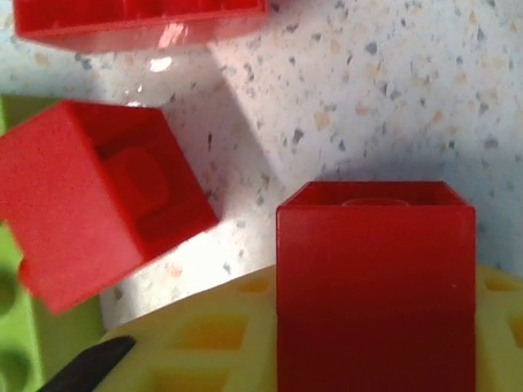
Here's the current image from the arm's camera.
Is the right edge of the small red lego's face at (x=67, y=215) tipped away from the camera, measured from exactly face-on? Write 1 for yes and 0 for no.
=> 0
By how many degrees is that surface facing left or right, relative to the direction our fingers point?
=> 1 degree left
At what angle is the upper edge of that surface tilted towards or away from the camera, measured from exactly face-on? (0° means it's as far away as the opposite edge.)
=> 10 degrees towards the camera
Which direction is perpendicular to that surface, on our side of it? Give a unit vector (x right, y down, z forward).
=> (-0.25, 0.13, -0.96)
